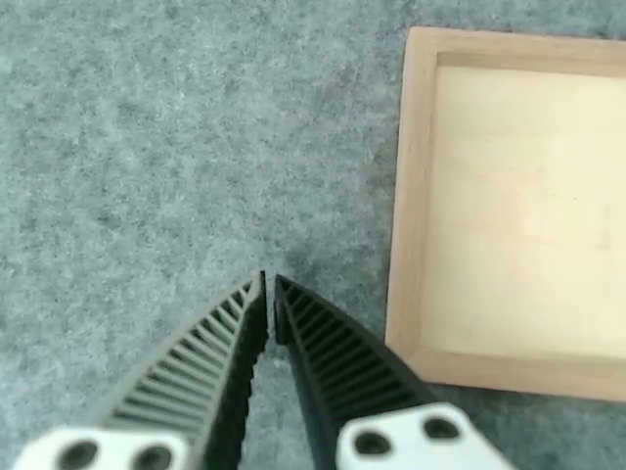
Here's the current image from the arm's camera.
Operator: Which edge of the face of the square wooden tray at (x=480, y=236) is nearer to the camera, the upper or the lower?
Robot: the lower edge
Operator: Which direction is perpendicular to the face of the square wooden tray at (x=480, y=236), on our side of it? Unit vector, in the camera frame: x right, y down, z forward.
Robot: (-0.08, -0.18, -0.98)
